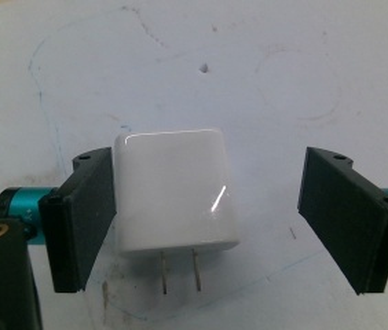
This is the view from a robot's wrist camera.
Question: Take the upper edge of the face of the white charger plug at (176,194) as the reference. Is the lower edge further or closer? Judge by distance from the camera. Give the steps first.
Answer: Normal (right, down, forward): (0.07, -0.41, -0.91)
Result: Closer.

